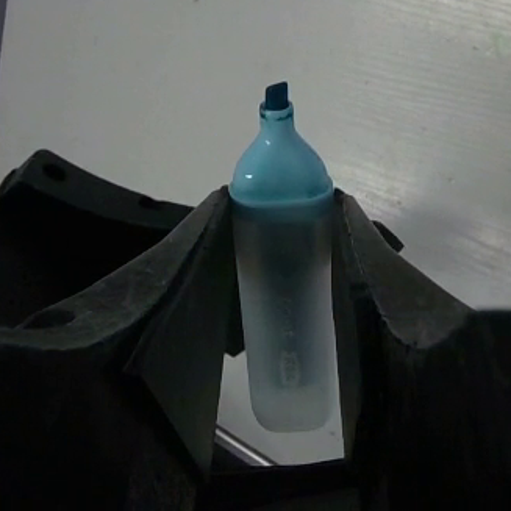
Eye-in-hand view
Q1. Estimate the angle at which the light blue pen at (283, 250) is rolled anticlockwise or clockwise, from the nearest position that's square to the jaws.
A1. Anticlockwise by 1 degree

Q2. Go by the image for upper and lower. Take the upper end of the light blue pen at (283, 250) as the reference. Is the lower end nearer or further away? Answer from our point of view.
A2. Further away

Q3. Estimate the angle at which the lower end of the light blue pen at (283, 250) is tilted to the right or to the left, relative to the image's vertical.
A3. Right by 3 degrees

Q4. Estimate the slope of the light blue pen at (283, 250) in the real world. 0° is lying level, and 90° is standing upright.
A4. 17 degrees

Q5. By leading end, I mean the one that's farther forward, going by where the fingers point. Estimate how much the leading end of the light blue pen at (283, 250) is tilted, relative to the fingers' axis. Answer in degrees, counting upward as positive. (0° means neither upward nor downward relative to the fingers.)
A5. 63

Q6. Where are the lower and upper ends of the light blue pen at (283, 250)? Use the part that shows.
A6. (292, 432) and (275, 83)

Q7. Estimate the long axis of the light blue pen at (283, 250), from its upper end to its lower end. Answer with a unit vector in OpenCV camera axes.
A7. [0.07, 0.82, 0.56]

